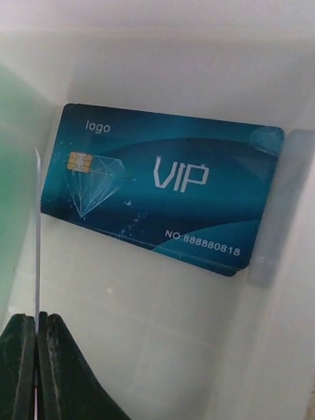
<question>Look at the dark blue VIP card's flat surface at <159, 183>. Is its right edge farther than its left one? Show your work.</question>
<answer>Normal (right, down, forward): (-0.17, -0.03, -0.99)
Result: No</answer>
